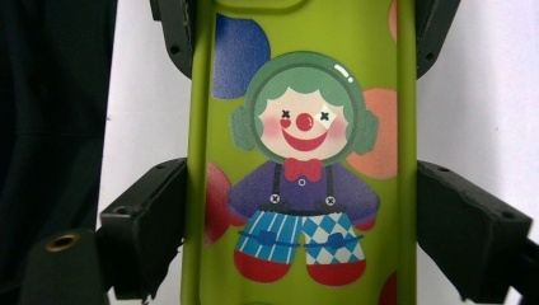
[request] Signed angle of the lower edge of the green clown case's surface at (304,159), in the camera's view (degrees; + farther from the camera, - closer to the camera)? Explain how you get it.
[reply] Normal (right, down, forward): x=-0.01, y=-0.09, z=-1.00
Result: -4
